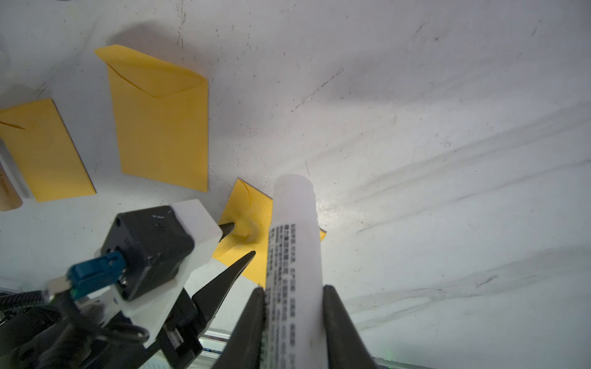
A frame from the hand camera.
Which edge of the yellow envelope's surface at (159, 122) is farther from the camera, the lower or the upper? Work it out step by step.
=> Normal (right, down, forward): (-0.16, 0.36, -0.92)
Result: Lower.
